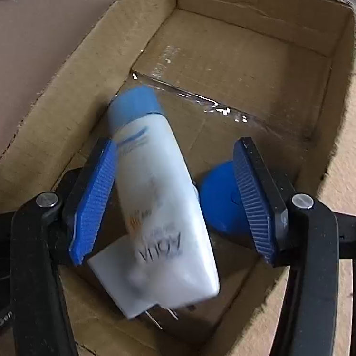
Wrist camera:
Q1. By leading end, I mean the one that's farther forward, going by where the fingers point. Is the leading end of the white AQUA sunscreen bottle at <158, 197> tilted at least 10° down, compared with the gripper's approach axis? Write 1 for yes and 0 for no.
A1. 0

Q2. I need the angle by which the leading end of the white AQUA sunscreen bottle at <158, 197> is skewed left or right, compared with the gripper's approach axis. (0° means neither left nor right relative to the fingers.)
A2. 17° left.

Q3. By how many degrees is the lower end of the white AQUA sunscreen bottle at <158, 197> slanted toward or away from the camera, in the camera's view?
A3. 22° toward.

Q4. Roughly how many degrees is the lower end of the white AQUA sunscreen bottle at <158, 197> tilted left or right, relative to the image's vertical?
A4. 15° right.

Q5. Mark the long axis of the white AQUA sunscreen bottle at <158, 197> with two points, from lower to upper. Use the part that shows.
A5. <188, 305> and <132, 87>

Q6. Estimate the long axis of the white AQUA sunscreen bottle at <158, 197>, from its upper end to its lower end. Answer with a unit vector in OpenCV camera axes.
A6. (0.26, 0.89, -0.37)

